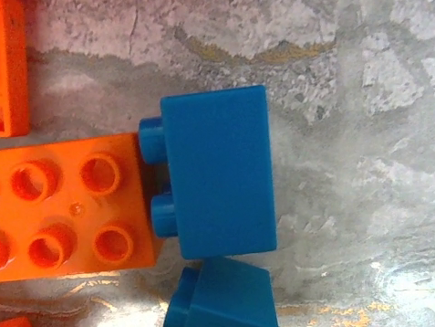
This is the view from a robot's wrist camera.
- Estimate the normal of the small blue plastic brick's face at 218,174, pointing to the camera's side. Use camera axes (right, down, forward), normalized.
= [0.02, 0.12, -0.99]
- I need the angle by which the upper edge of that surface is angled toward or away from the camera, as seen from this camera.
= Toward by 9 degrees.
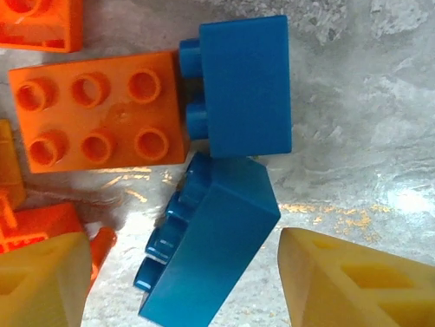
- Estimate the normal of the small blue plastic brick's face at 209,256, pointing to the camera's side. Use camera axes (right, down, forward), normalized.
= [-0.02, 0.44, -0.90]
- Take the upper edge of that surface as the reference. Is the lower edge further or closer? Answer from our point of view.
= Further.
